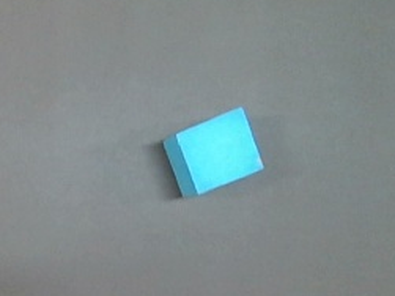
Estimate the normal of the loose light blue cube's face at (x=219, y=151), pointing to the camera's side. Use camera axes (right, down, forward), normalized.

[0.23, -0.13, -0.96]

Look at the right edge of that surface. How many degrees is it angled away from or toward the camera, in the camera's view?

away by 15°

